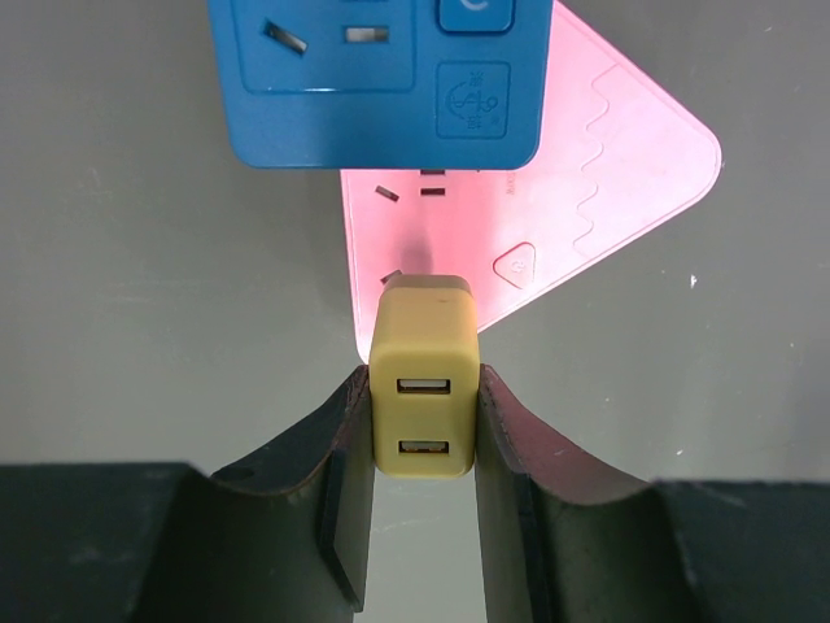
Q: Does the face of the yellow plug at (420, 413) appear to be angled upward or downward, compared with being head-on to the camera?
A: Downward
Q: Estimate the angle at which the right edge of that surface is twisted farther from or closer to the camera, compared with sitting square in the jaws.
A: 0 deg
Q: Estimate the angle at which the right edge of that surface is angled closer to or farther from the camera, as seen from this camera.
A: Closer to the camera by 1 deg
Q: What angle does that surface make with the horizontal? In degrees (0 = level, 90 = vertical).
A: 11 deg
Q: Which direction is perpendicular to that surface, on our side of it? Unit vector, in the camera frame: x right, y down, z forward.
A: (-0.02, 0.37, -0.93)
